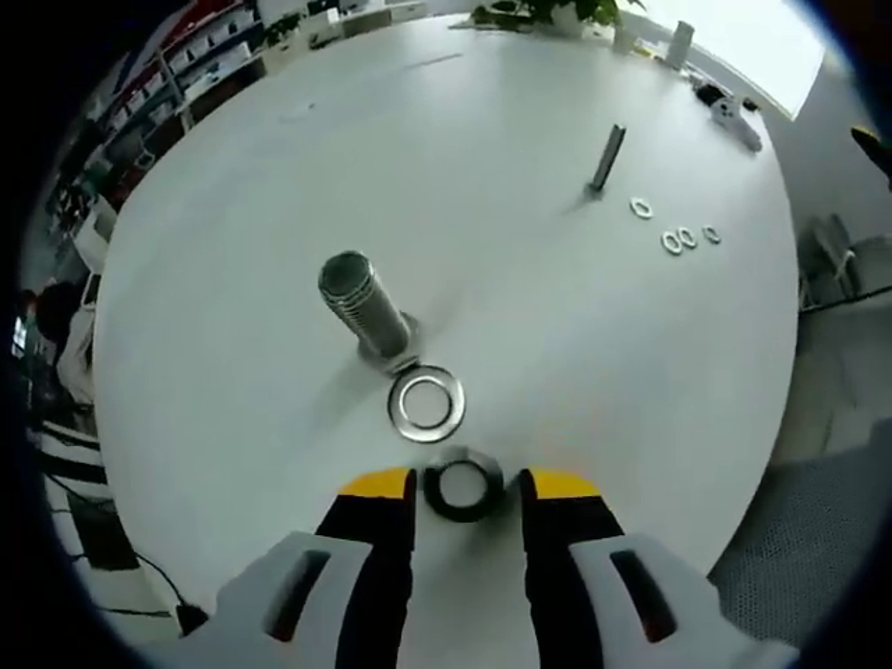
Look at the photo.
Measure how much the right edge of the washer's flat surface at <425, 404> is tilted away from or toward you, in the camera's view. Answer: toward by 8°
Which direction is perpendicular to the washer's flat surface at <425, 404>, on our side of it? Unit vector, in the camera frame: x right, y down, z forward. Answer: x=-0.07, y=-0.37, z=-0.93
